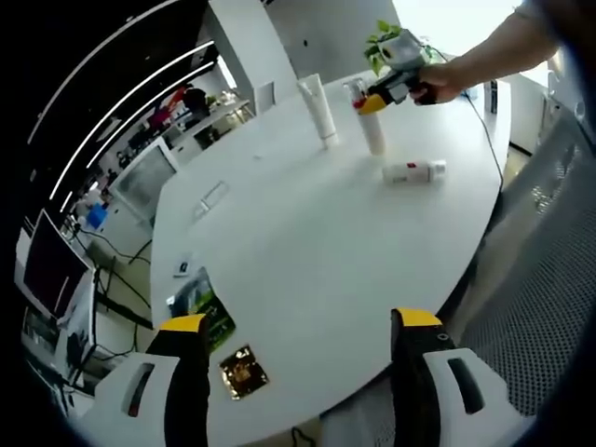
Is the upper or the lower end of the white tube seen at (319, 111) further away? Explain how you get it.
Ends: upper (306, 76); lower (331, 145)
Axis, lower to upper (right, down, forward): (-0.36, -0.66, -0.66)
Result: The lower end

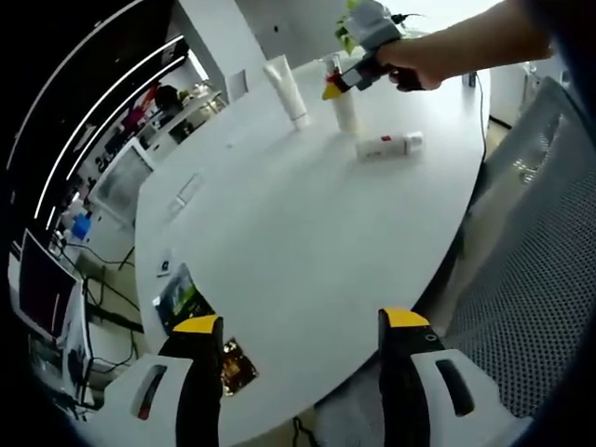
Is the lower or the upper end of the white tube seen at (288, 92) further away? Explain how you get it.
Ends: upper (271, 59); lower (303, 127)
Axis, lower to upper (right, down, forward): (-0.36, -0.56, -0.75)
Result: The lower end

